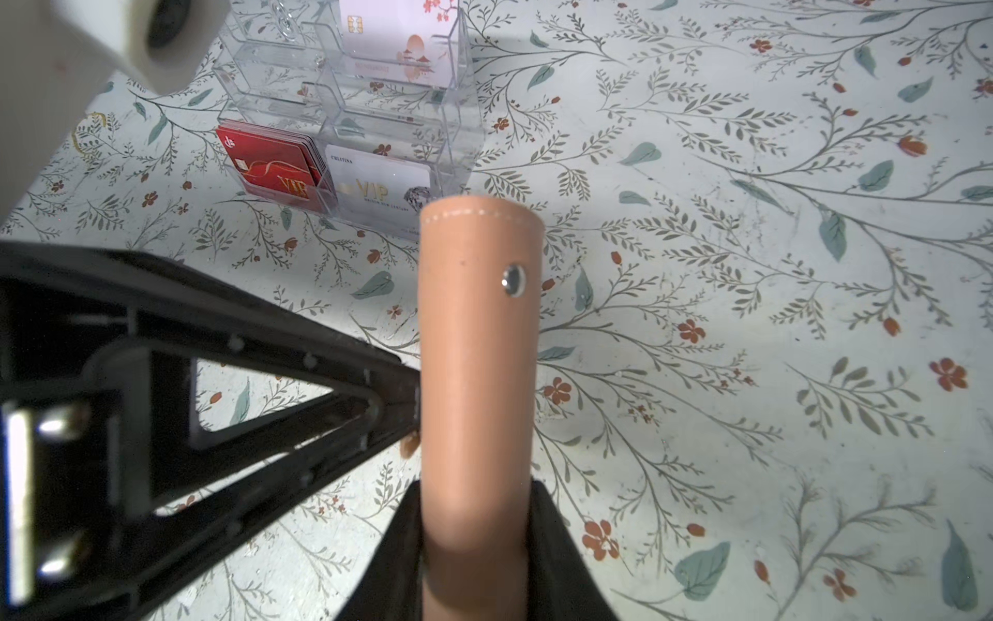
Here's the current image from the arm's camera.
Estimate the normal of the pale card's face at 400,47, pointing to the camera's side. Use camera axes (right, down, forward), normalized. [-0.33, 0.52, -0.79]
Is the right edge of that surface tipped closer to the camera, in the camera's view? Yes
